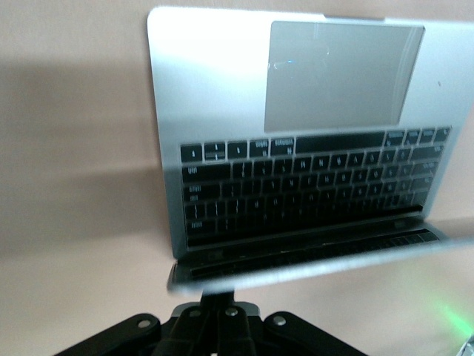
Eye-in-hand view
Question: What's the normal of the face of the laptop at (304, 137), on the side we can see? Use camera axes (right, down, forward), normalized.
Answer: (0.26, 0.43, -0.87)

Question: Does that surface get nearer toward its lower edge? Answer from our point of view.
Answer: no

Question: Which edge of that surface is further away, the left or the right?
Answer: the right edge

